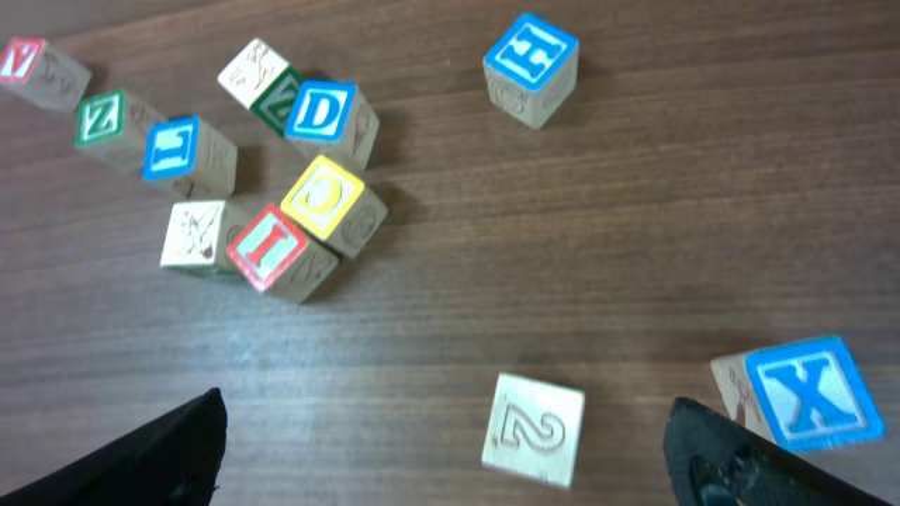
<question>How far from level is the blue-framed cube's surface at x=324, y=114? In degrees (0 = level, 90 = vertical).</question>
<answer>1 degree</answer>
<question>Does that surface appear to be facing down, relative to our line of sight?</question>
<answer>No</answer>
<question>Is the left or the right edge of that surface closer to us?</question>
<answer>Right</answer>
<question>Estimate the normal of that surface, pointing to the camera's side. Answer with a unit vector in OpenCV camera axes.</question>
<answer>(-0.18, -0.29, -0.94)</answer>
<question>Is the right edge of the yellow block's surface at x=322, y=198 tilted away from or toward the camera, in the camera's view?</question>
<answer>Toward</answer>
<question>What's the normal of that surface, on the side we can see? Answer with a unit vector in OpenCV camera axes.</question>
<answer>(-0.19, -0.28, -0.94)</answer>
